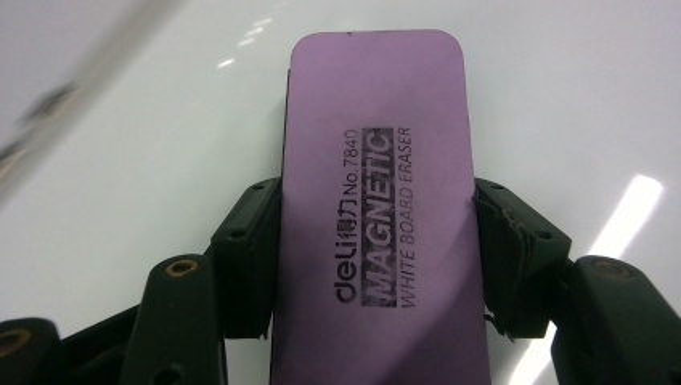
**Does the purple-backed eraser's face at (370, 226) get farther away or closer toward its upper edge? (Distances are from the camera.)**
farther away

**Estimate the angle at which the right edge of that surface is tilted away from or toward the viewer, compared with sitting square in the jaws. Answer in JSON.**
{"direction": "toward", "degrees": 3}

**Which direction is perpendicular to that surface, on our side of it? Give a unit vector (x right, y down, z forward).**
(-0.06, -0.27, -0.96)

